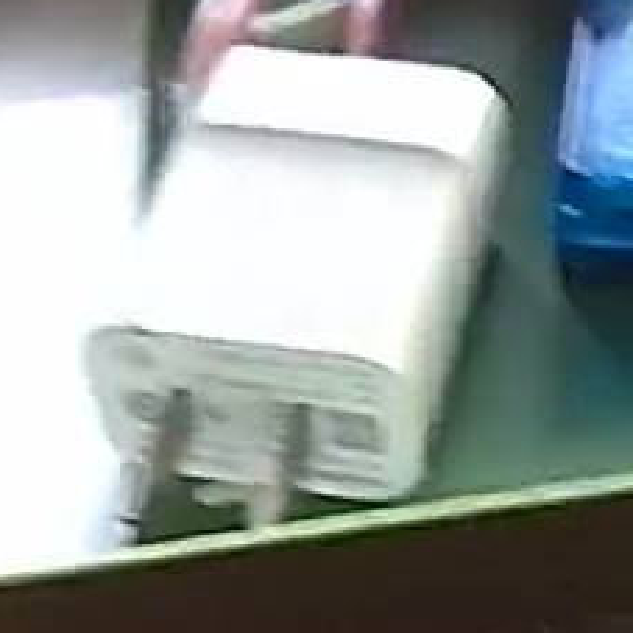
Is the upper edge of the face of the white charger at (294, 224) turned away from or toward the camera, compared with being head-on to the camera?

Away from the camera

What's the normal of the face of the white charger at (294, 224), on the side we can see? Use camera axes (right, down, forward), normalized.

x=-0.09, y=-0.66, z=-0.75

